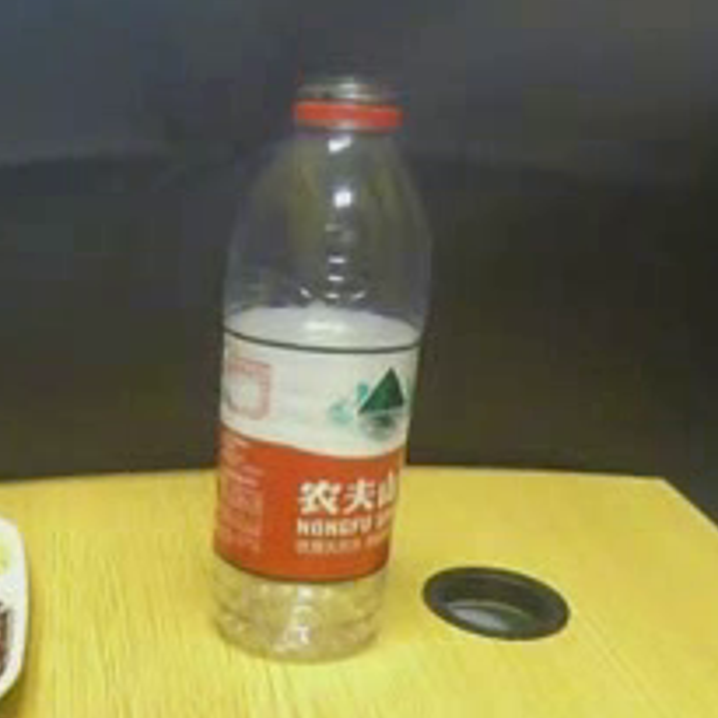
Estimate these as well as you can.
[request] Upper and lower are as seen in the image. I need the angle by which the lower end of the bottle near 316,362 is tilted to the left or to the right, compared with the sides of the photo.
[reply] Left by 6°.
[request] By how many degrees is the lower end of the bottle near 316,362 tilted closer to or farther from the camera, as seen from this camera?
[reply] Farther by 7°.
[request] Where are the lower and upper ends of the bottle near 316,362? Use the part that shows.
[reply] 286,657 and 346,77
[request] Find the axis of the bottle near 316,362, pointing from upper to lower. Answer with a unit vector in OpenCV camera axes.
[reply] x=-0.11, y=0.99, z=0.11
